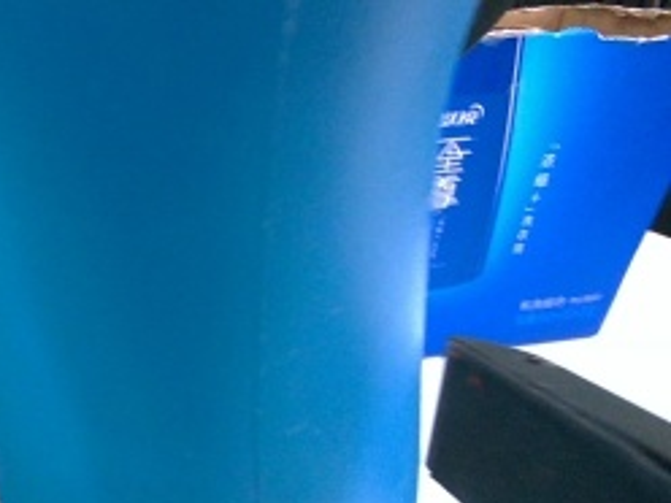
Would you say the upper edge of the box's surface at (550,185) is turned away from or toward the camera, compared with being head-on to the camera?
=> toward the camera
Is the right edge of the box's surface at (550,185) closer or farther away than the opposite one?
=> farther away
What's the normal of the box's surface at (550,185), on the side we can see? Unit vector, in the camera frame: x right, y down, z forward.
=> [0.45, 0.41, -0.80]
